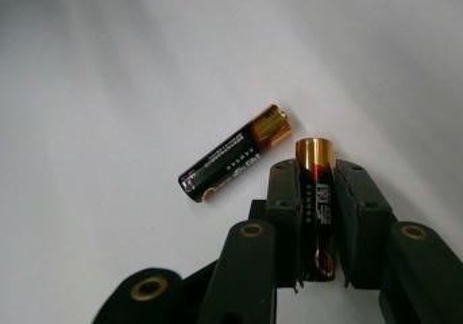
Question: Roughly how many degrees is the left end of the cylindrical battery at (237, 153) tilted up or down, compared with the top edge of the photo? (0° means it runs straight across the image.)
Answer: 37 degrees down

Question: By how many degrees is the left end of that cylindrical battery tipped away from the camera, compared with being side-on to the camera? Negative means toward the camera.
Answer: 5

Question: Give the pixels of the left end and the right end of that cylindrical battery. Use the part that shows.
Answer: (186, 192) and (286, 116)

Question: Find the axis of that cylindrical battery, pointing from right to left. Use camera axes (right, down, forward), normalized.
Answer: (-0.79, 0.61, 0.12)

